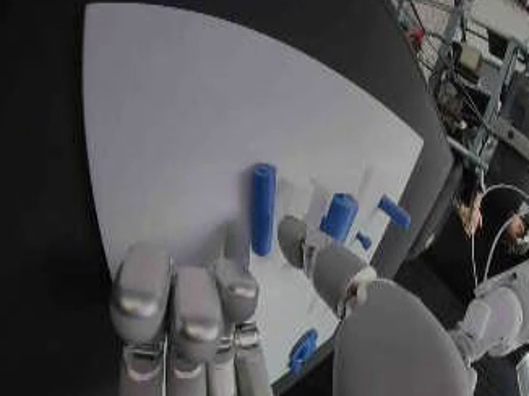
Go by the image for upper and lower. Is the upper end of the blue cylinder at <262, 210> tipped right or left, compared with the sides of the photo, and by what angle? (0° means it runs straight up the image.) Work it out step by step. Ends: upper <264, 164>; lower <261, 255>
Result: 1° right
